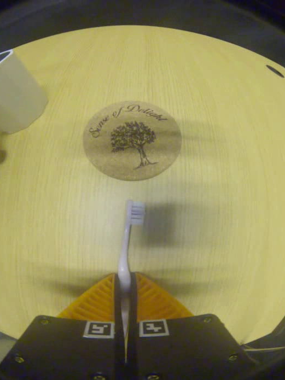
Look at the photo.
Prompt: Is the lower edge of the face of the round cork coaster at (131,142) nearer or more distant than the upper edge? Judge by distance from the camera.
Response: nearer

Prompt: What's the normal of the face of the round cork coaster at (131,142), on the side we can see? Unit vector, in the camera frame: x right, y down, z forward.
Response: x=0.03, y=-0.16, z=-0.99

